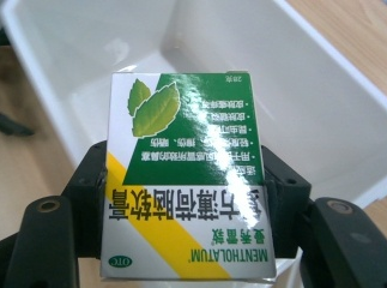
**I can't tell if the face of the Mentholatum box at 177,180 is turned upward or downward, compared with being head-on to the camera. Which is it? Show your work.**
Normal (right, down, forward): (0.09, -0.33, -0.94)
Result: Upward.

